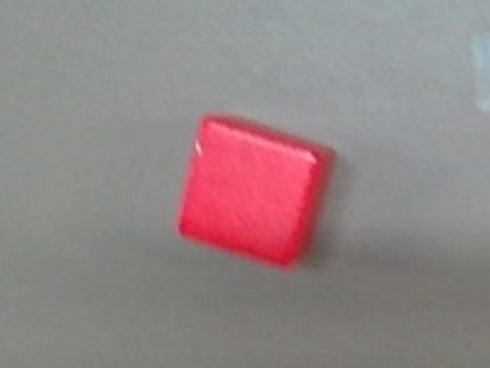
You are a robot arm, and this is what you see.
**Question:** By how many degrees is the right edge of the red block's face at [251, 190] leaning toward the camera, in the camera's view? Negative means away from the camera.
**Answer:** 10

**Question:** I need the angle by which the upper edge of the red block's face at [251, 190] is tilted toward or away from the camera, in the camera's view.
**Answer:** 4 deg toward

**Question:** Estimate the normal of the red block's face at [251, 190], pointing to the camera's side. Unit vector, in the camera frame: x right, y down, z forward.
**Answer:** (-0.18, 0.06, -0.98)

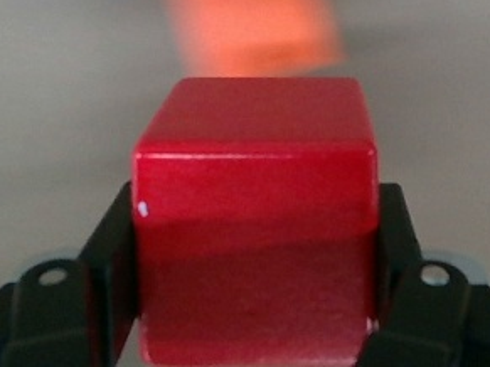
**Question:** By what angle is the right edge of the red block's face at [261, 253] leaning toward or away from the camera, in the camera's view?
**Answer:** 3 deg toward

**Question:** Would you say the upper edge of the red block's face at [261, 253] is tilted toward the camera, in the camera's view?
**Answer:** Yes

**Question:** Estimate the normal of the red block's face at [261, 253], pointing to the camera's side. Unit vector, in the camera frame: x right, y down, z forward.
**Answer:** (-0.08, 0.37, -0.93)

